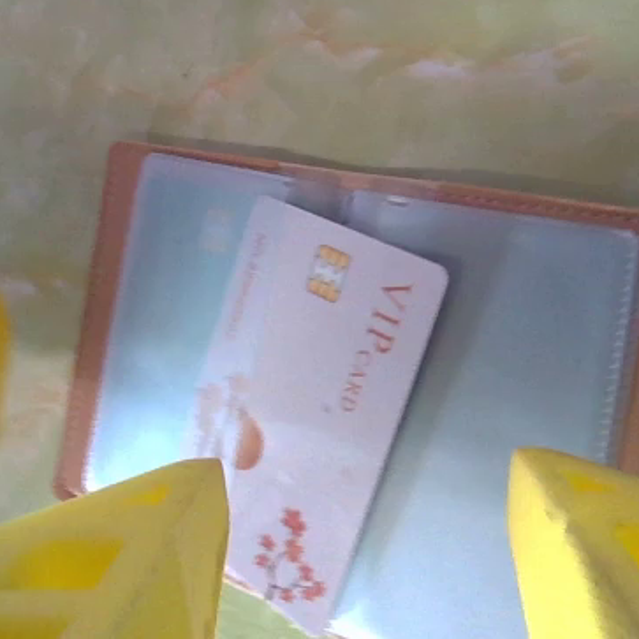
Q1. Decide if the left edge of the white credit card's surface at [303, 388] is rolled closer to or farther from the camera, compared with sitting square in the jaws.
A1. farther

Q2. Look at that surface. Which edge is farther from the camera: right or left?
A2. left

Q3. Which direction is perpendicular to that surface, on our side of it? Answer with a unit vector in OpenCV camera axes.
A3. x=-0.47, y=0.01, z=-0.88

